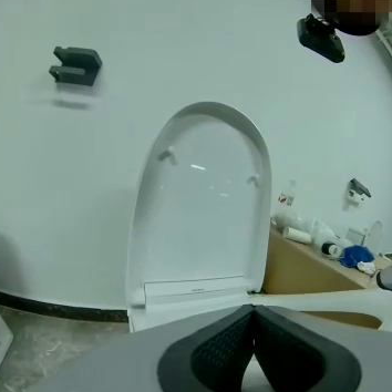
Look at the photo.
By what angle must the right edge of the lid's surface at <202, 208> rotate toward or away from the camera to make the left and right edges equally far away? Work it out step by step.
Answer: Normal (right, down, forward): x=0.29, y=0.00, z=-0.96
Result: Turn it toward the camera by 19 degrees.
